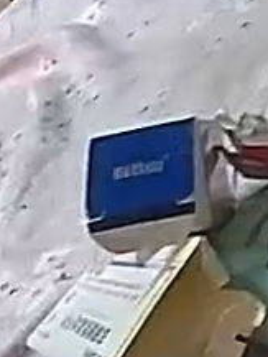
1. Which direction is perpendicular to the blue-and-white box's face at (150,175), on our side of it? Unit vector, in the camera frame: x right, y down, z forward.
[-0.19, -0.63, -0.75]
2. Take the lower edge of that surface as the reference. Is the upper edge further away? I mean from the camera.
Yes.
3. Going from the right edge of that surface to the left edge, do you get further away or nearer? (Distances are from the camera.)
Further away.
